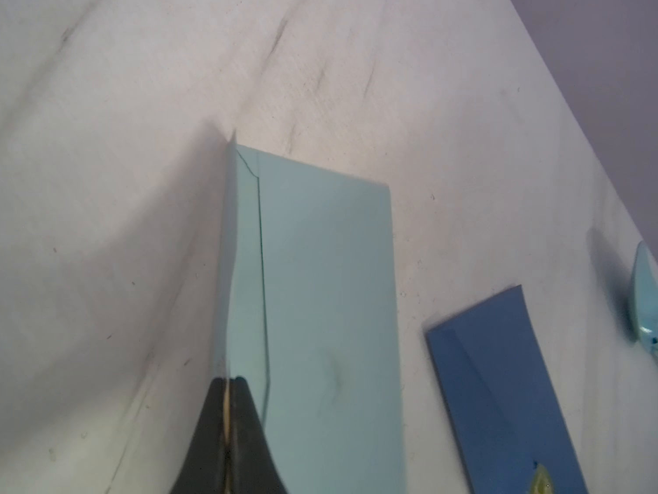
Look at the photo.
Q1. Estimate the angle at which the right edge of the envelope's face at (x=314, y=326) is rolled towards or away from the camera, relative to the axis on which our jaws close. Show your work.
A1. Normal (right, down, forward): (0.63, -0.13, -0.77)
Line between the fingertips: (0.95, -0.01, 0.31)
Result: 21° away

